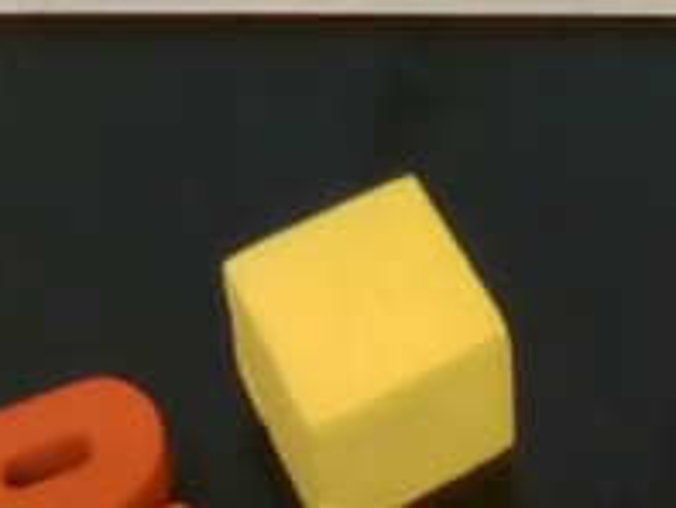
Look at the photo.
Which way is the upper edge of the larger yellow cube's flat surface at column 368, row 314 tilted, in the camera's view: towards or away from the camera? Away from the camera
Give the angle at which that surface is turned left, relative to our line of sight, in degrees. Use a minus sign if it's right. 4
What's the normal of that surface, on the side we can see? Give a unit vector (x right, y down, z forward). (-0.07, -0.54, -0.84)
